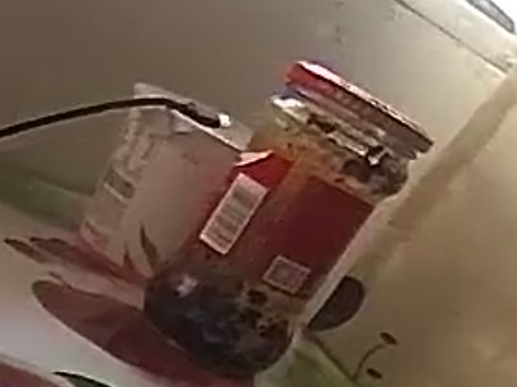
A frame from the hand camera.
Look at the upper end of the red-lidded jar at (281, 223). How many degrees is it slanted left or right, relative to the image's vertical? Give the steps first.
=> Ends: upper (371, 92); lower (194, 358)
Result: 34 degrees right
